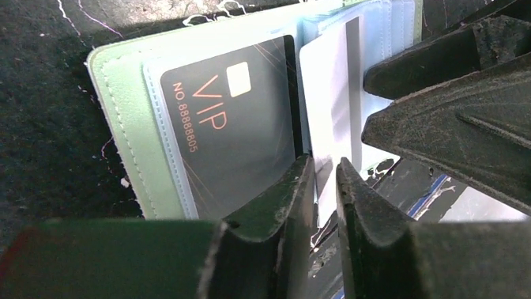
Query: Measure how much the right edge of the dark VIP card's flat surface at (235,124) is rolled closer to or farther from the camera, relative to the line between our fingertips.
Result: 47 degrees farther.
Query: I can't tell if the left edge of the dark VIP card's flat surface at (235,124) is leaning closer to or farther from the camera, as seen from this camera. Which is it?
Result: Closer.
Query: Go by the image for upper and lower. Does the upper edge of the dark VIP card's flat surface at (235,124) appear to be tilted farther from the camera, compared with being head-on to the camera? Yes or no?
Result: No.
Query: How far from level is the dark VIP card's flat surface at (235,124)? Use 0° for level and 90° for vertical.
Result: 6 degrees.
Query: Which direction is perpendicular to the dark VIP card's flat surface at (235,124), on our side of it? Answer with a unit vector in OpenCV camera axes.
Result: (0.61, 0.33, -0.71)
